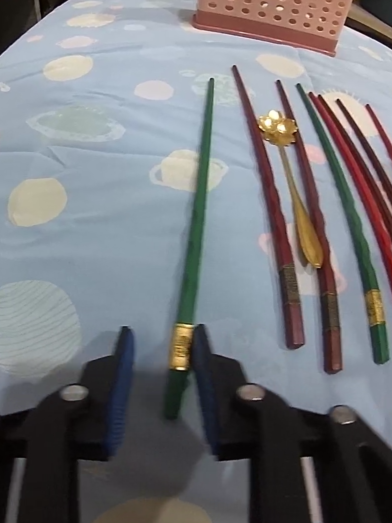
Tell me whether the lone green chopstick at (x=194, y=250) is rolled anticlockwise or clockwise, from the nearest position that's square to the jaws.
clockwise
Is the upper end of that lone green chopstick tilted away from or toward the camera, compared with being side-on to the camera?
away from the camera
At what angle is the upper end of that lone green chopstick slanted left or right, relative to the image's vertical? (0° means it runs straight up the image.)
right by 7°
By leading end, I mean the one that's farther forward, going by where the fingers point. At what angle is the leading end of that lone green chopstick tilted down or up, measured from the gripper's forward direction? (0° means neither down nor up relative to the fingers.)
up by 47°
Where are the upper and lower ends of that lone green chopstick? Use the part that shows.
(x=211, y=79) and (x=170, y=420)
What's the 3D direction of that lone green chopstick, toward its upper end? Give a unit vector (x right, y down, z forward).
x=0.10, y=-0.88, z=0.46
